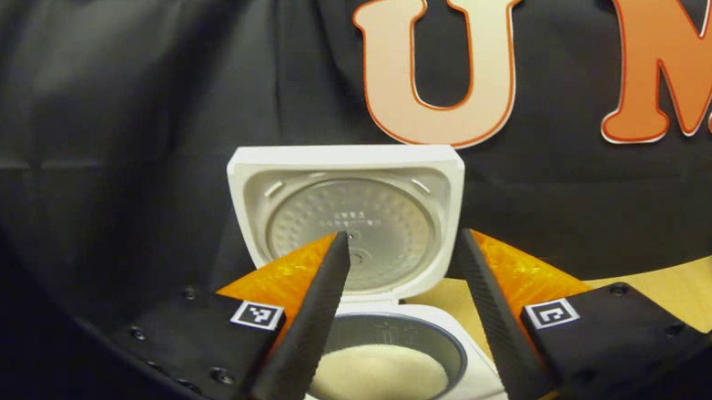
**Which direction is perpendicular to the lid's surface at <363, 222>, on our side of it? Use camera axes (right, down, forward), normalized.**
(0.08, 0.53, -0.84)

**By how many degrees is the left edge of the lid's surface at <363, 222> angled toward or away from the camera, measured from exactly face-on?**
toward the camera by 8°

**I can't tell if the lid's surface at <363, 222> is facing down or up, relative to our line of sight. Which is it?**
down

